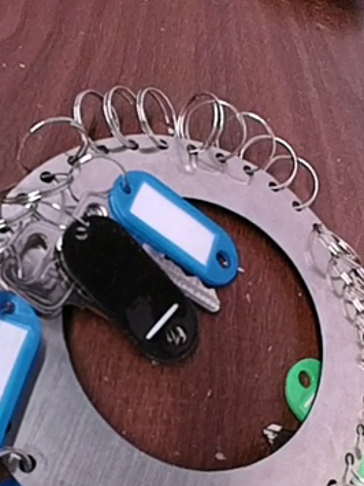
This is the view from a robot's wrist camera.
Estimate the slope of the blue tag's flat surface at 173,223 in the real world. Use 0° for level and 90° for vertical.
9 deg

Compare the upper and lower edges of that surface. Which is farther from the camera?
upper

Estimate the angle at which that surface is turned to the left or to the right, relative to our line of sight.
31 deg right

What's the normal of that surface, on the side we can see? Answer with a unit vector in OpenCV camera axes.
(0.50, -0.34, -0.80)

